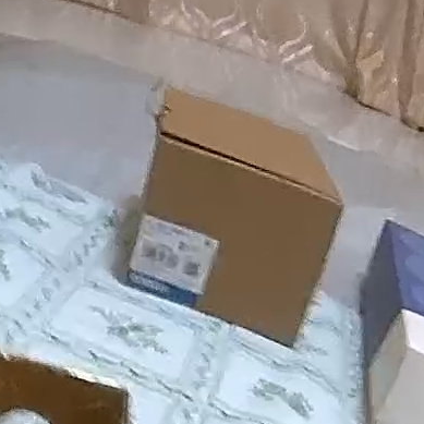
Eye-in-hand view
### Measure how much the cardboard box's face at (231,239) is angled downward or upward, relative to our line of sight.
15 degrees down

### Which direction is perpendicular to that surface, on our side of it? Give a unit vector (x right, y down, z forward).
x=0.01, y=0.23, z=-0.97

